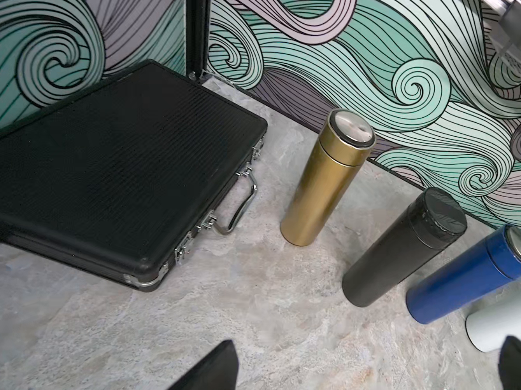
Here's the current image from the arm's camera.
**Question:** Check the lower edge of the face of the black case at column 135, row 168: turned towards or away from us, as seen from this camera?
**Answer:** towards us

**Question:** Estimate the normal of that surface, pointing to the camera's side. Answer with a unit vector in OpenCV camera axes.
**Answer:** [0.17, -0.59, -0.79]

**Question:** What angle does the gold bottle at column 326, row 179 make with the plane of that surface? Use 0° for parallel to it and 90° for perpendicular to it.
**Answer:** 89 degrees

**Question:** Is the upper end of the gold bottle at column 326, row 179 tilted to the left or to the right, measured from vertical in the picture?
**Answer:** to the right

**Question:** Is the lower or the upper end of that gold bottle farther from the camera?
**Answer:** the lower end

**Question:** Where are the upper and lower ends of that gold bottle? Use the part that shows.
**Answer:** column 360, row 116 and column 291, row 243

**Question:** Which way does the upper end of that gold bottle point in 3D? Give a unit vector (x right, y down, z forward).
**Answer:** [0.19, -0.60, -0.77]

